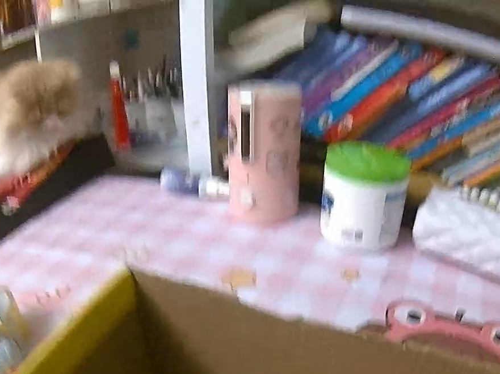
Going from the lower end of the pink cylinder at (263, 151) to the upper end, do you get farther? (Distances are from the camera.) No
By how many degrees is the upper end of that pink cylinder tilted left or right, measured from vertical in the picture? 4° right
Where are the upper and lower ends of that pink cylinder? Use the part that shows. (269, 80) and (258, 223)
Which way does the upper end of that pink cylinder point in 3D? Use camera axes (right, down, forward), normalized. [0.03, -0.92, -0.39]
